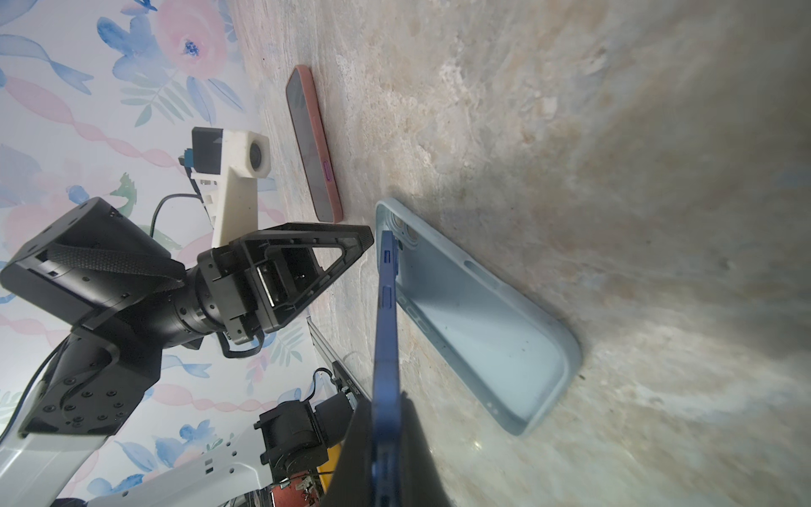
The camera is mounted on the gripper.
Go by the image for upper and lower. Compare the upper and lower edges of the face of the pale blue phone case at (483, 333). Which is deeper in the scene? Lower
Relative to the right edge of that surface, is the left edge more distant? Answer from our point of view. Yes
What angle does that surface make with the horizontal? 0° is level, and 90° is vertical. 1 degree
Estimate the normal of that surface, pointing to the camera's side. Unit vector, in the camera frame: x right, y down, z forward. [-0.81, 0.30, -0.50]
